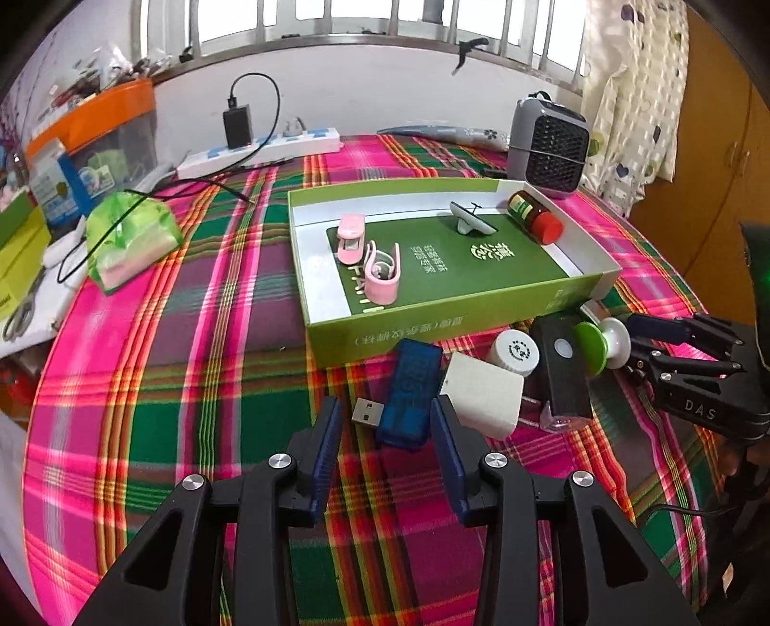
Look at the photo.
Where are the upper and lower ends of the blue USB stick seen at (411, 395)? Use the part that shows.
(423, 342) and (398, 447)

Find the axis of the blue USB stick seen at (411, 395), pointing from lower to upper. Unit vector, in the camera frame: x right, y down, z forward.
(0.25, -0.74, 0.62)

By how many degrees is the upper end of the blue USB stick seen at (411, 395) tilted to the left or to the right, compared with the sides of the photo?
14 deg right.

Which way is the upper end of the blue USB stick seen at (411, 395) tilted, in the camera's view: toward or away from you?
Away.

